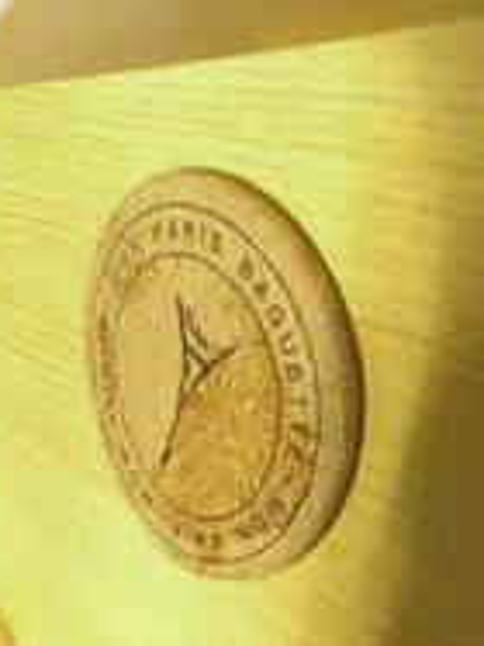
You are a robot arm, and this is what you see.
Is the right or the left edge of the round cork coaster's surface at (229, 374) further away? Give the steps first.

Normal (right, down, forward): (-0.72, 0.24, -0.65)
Result: the left edge

